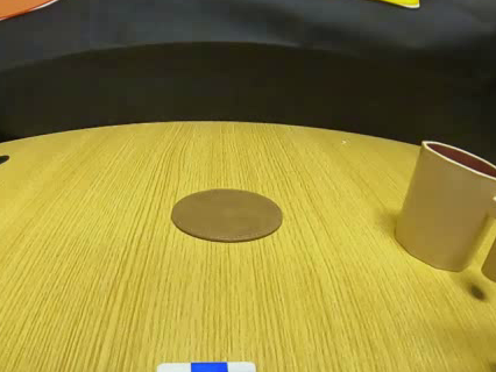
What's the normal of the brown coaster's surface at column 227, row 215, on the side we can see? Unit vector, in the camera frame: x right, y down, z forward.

[0.08, -0.90, -0.44]

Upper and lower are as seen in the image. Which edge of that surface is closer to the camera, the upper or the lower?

The lower edge.

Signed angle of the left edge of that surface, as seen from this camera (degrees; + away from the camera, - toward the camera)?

-5

